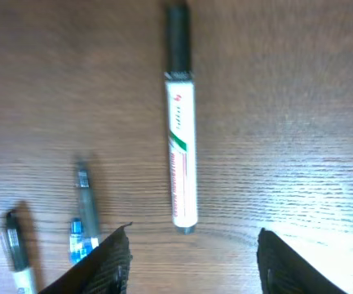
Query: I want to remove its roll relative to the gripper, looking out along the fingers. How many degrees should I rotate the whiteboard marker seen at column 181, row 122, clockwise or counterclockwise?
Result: turn it clockwise by 2 degrees
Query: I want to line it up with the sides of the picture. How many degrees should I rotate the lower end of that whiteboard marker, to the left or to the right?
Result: turn it to the left by 2 degrees
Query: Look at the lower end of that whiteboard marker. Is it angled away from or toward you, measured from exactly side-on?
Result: away from me
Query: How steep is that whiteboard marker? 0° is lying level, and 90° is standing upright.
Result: 0 degrees
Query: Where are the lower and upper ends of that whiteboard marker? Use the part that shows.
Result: column 186, row 233 and column 176, row 2
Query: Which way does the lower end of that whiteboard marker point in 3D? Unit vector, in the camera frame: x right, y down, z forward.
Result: (0.05, 0.94, 0.34)
